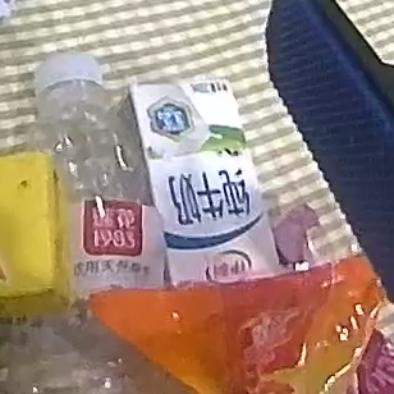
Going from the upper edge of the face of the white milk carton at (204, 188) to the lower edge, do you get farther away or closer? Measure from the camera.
closer
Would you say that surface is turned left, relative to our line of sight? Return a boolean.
false
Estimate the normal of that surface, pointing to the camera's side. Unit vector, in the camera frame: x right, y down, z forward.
(0.35, -0.39, -0.85)
